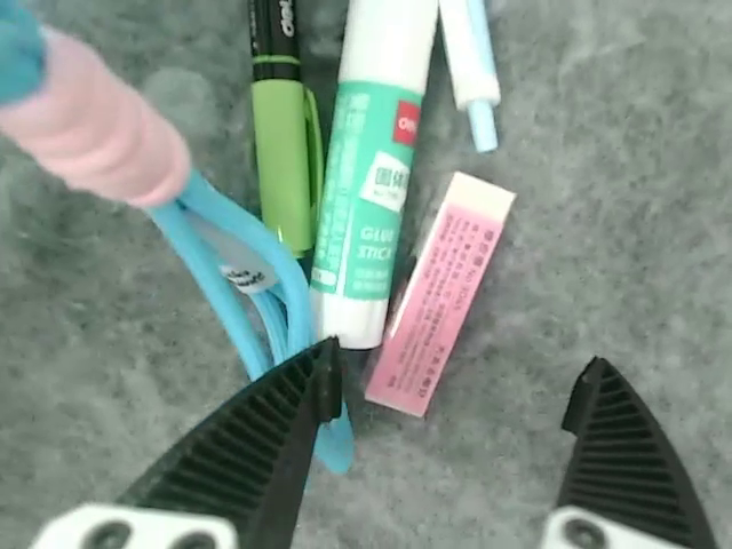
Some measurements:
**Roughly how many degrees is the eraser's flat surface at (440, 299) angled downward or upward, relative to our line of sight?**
14 degrees downward.

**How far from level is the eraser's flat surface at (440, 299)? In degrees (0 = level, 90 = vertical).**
3 degrees.

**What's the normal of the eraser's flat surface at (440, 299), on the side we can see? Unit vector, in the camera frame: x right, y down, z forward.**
x=0.05, y=0.20, z=-0.98

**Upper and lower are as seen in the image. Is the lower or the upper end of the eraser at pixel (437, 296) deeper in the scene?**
The lower end.

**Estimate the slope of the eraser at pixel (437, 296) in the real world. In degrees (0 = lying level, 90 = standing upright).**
2 degrees.

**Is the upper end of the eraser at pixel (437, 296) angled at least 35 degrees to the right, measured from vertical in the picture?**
No.

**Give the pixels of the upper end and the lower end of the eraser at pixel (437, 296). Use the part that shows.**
(485, 181) and (390, 410)

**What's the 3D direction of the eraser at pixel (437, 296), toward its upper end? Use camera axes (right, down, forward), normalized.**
x=0.36, y=-0.92, z=-0.17

